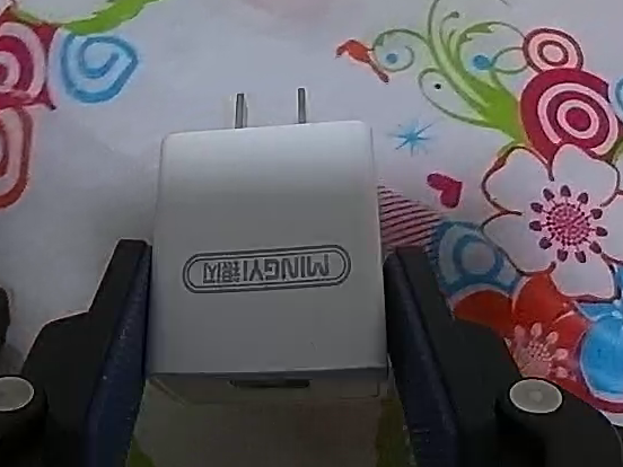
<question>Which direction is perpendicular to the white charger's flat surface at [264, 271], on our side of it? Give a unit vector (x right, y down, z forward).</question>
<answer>x=-0.05, y=-0.36, z=-0.93</answer>
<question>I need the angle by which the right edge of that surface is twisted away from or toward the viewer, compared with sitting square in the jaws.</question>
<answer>Toward the viewer by 6 degrees.</answer>
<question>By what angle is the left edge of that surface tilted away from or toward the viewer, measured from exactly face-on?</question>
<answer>Away from the viewer by 7 degrees.</answer>
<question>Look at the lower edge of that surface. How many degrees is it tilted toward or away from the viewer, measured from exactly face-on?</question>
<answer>Toward the viewer by 18 degrees.</answer>
